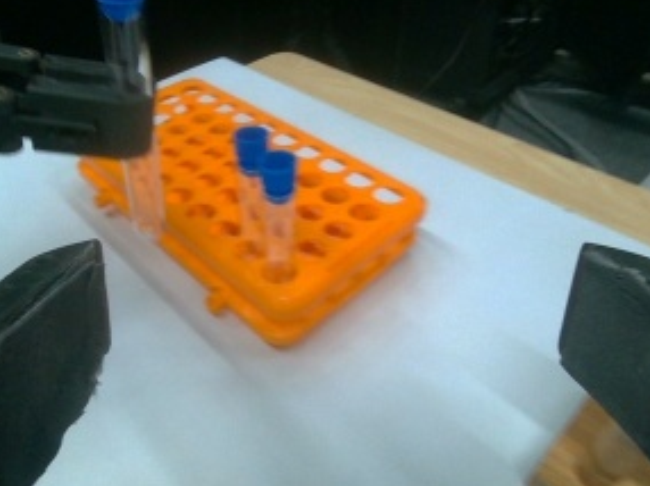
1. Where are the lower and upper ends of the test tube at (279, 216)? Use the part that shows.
(279, 280) and (278, 150)
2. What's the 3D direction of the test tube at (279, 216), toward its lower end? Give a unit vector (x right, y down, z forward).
x=-0.06, y=0.68, z=0.73
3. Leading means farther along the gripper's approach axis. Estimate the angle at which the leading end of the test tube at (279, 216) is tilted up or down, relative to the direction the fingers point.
Down by 62 degrees.
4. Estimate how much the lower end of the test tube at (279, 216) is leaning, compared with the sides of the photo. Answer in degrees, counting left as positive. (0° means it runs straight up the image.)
-1
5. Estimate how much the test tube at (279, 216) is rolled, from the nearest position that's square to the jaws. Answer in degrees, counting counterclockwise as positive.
1
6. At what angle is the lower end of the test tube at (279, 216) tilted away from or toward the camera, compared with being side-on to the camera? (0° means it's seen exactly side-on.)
Away by 45 degrees.
